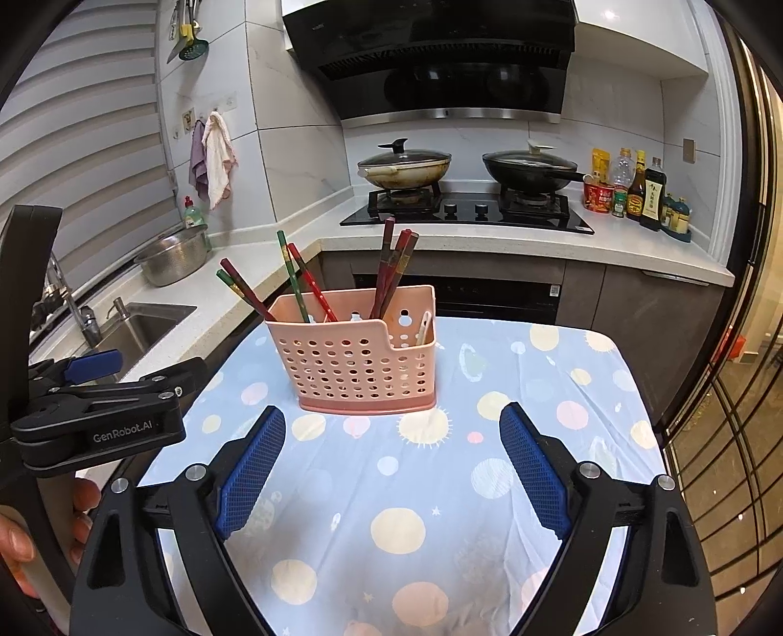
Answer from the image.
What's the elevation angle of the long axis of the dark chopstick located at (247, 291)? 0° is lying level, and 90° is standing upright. 72°
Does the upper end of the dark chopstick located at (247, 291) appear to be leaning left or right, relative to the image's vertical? Left
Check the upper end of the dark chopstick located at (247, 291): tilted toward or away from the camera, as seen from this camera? Toward
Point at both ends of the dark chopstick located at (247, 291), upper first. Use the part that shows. (222, 259) and (273, 324)
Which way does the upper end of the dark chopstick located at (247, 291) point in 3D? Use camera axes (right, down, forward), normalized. x=-0.39, y=-0.71, z=-0.59
